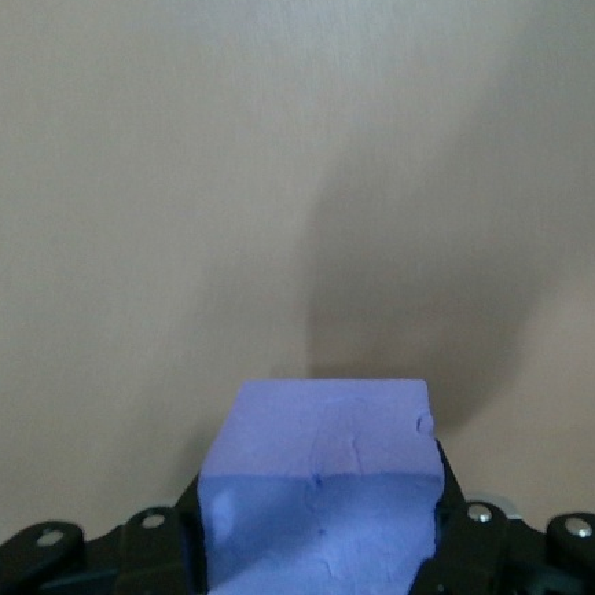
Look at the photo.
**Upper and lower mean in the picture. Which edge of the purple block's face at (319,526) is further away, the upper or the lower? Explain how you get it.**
Normal (right, down, forward): [-0.11, 0.21, -0.97]
Result: lower

